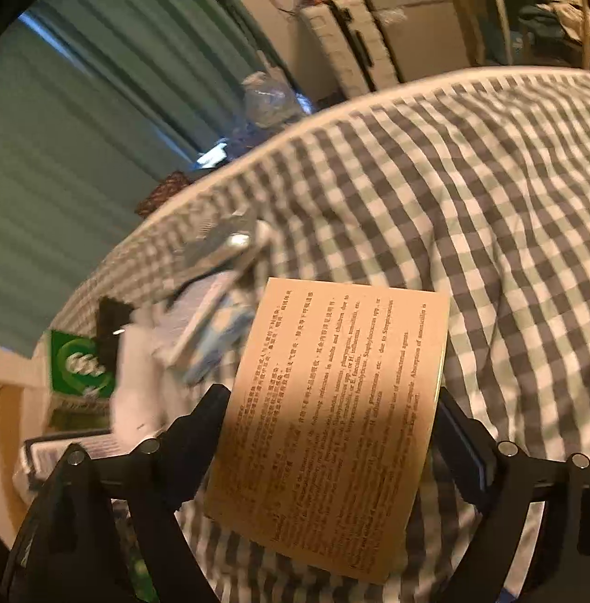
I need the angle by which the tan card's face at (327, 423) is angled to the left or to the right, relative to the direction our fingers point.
left by 13 degrees
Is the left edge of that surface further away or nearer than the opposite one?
further away
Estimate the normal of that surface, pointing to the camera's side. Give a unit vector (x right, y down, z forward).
(-0.29, -0.35, -0.89)
